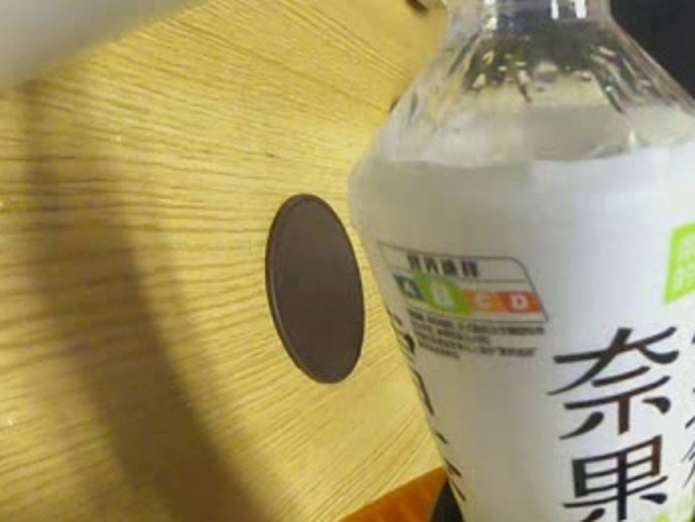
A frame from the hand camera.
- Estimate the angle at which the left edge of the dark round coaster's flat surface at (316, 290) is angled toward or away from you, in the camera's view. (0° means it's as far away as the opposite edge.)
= 58° toward
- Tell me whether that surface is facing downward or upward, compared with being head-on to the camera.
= up
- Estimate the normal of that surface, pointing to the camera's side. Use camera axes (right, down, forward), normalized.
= [0.87, -0.14, -0.48]
